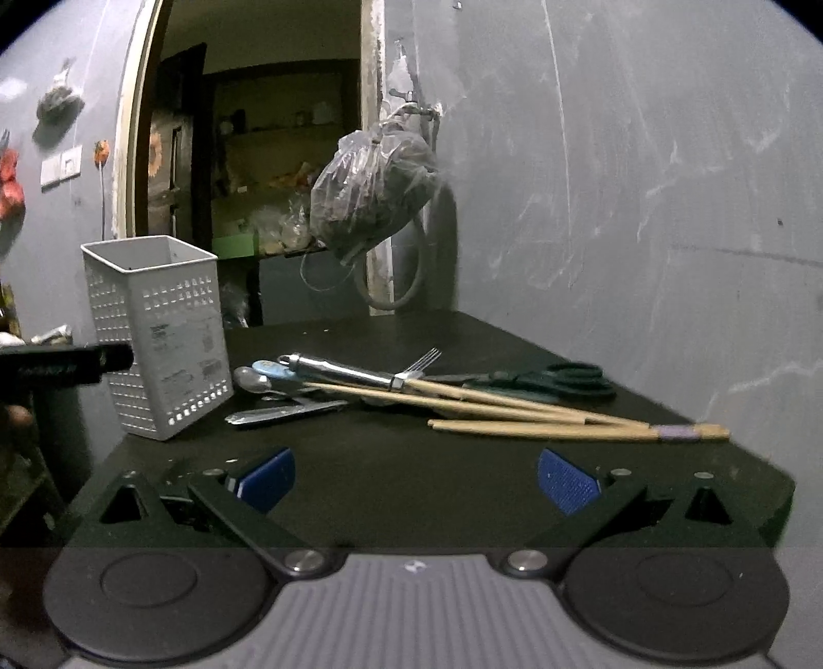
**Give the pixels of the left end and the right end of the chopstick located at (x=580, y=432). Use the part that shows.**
(x=428, y=424) and (x=730, y=433)

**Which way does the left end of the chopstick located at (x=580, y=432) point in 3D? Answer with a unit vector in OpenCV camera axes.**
[-0.97, -0.02, 0.26]

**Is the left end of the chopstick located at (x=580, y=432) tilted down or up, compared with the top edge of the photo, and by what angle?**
up by 2°

